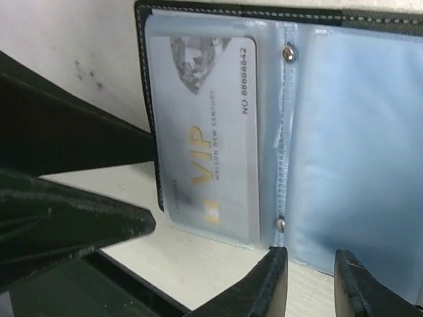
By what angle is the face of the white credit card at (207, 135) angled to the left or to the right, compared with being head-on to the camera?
40° left
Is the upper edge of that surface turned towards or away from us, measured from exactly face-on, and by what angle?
14° towards
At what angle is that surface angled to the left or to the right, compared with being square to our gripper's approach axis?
27° left
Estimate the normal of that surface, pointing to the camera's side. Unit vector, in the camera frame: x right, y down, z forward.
x=-0.62, y=0.23, z=-0.75
